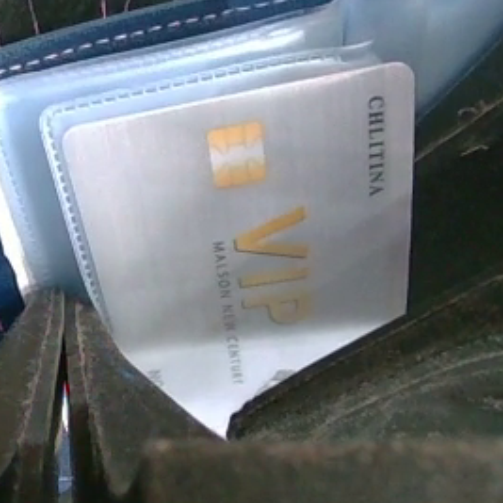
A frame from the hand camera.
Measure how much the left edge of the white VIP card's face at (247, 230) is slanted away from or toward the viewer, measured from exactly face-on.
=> Toward the viewer by 6°
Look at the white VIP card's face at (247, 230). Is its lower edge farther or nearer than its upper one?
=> Farther
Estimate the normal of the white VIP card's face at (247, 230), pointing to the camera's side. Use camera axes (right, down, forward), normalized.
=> [0.09, 0.60, -0.79]
